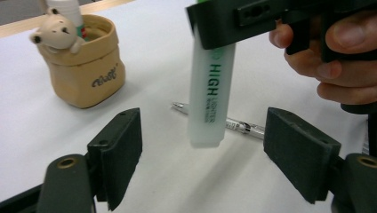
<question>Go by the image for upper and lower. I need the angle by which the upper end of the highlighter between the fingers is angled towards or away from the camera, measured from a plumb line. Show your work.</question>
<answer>Ends: upper (218, 28); lower (202, 148)
Axis, lower to upper (right, down, forward): (0.09, -0.93, -0.35)
Up: (0.08, -0.67, -0.74)
Result: Away from the camera by 27 degrees</answer>
